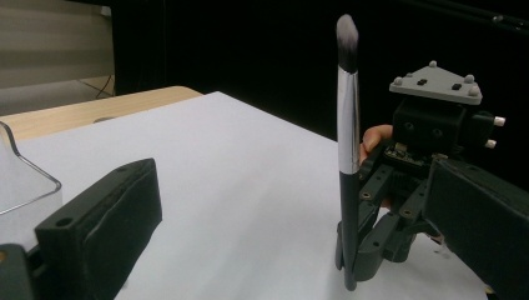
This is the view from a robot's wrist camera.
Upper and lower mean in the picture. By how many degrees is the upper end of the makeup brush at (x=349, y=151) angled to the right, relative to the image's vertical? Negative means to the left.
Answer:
-1
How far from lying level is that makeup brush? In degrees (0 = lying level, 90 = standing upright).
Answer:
61 degrees.
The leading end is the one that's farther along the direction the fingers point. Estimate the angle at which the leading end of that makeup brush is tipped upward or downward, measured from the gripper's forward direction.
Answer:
Downward by 71 degrees.
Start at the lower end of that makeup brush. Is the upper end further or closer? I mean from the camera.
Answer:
Closer.
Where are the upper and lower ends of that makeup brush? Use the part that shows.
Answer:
(x=347, y=14) and (x=350, y=289)
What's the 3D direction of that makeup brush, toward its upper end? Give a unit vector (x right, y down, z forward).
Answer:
[-0.20, -0.77, -0.60]
